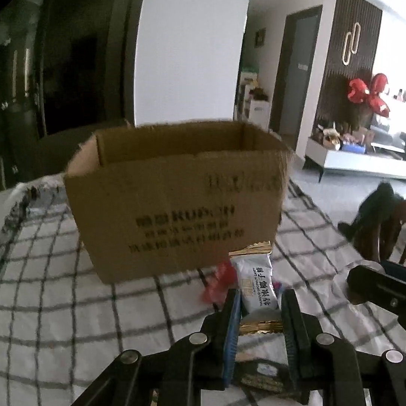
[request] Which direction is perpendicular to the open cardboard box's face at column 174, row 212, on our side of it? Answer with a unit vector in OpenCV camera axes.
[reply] (0.18, 0.54, -0.82)
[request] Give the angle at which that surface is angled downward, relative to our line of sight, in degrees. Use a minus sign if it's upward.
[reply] 35
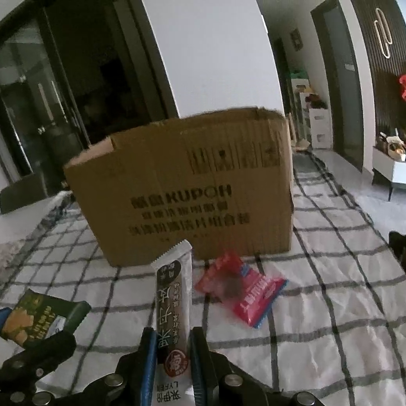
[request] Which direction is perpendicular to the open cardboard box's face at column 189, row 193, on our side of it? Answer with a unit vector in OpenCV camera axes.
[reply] (-0.06, 0.48, -0.88)
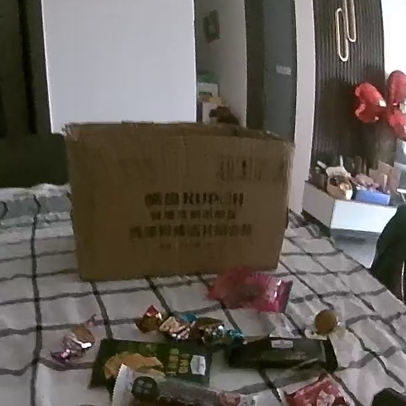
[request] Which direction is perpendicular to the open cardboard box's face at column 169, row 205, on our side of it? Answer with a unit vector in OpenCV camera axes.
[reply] (0.32, 0.33, -0.89)
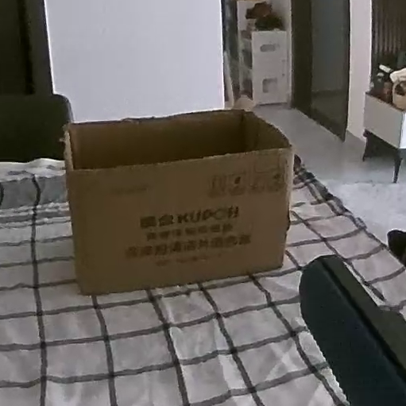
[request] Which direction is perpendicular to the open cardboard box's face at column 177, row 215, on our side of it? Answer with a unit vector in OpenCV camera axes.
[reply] (0.25, 0.46, -0.85)
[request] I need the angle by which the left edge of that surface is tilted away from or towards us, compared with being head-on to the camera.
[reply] Towards by 13 degrees
